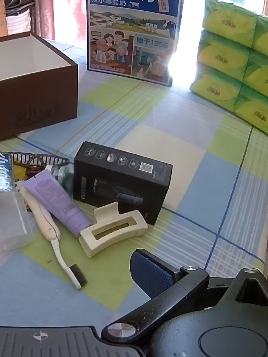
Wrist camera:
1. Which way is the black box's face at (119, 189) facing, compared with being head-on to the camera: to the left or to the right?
To the left
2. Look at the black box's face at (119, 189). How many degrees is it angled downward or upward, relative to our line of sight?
42 degrees downward
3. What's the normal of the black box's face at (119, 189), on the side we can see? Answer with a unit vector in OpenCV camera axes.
[-0.22, 0.62, -0.75]
